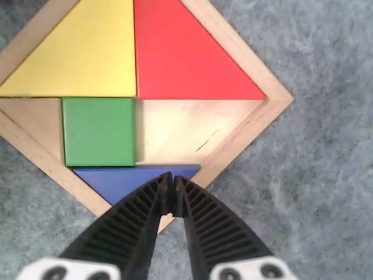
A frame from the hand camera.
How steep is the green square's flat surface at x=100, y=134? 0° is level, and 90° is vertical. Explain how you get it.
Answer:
Normal (right, down, forward): [0.06, 0.16, -0.98]
Up: [0.07, 0.15, -0.99]
Result: 1°
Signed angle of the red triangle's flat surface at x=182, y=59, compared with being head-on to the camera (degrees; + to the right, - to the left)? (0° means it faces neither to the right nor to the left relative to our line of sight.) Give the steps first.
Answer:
Normal (right, down, forward): [0.06, 0.15, -0.99]
Result: 3
